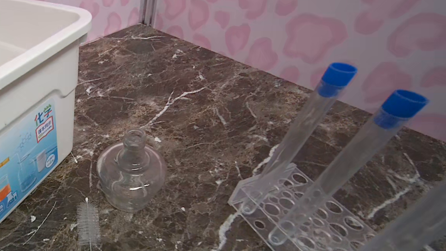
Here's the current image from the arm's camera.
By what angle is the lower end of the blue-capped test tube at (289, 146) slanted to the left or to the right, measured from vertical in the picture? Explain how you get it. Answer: Ends: lower (244, 212); upper (346, 63)
Result: to the left by 34°
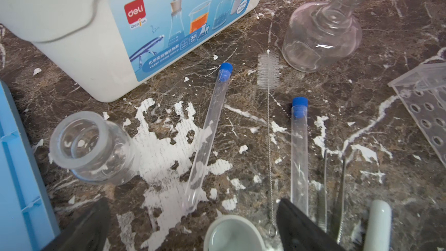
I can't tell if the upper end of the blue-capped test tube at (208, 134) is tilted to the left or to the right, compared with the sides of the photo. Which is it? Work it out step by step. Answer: Ends: upper (227, 62); lower (186, 213)
Result: to the right
